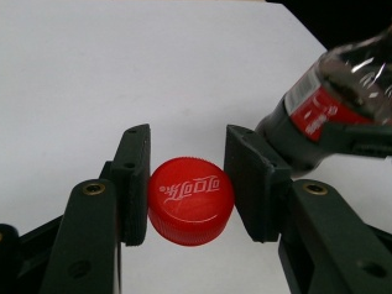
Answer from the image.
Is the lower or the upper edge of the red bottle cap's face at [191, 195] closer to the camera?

The lower edge.

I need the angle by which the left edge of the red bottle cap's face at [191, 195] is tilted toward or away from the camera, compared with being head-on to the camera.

8 degrees toward the camera.

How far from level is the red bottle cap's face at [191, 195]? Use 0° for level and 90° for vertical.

18 degrees.

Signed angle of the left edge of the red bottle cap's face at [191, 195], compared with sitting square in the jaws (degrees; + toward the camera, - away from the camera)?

3

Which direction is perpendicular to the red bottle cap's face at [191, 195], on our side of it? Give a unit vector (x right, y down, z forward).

x=0.12, y=-0.66, z=-0.74

